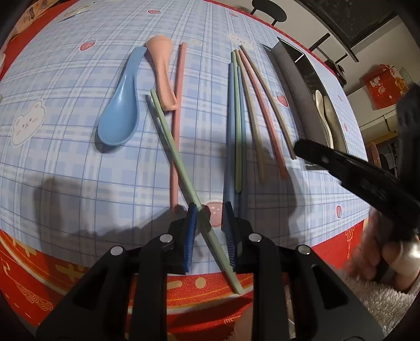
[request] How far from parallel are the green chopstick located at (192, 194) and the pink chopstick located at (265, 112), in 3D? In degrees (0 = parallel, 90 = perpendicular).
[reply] 15 deg
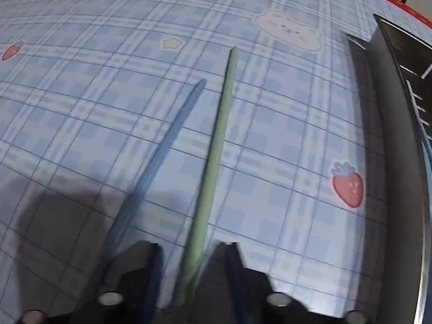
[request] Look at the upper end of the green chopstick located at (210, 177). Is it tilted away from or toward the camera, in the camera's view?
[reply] away from the camera
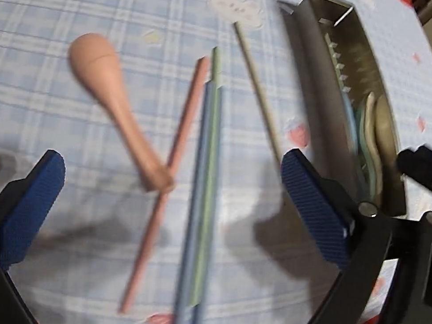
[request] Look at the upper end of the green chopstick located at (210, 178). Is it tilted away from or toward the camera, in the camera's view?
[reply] away from the camera
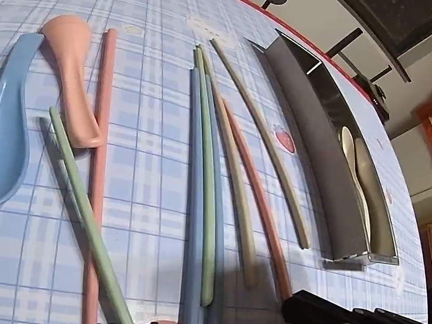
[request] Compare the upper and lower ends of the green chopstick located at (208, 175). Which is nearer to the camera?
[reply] the lower end
